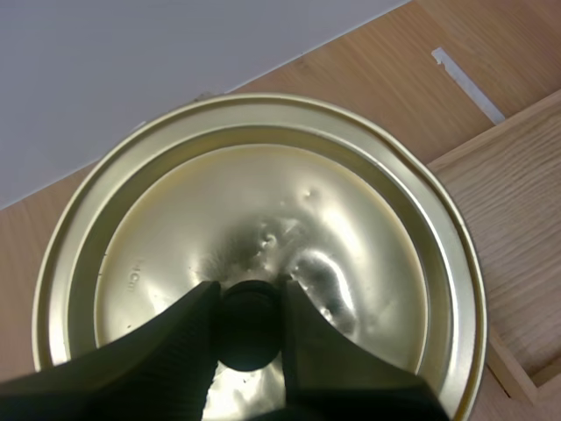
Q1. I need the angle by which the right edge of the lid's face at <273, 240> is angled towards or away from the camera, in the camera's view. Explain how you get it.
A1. Normal (right, down, forward): [-0.06, -0.05, -1.00]
Result: 5° towards the camera

